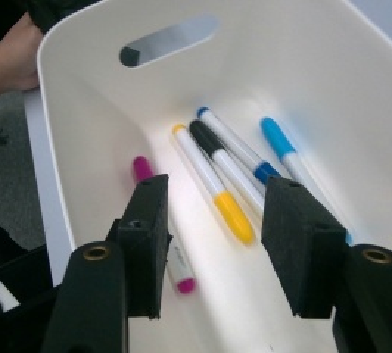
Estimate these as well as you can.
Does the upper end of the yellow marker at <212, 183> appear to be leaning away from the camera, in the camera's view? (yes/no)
yes
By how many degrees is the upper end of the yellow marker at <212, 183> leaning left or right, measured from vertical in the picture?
33° left
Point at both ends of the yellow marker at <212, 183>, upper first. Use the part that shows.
<175, 126> and <251, 241>
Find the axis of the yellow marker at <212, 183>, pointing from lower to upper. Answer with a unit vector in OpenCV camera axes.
(-0.48, -0.76, 0.45)
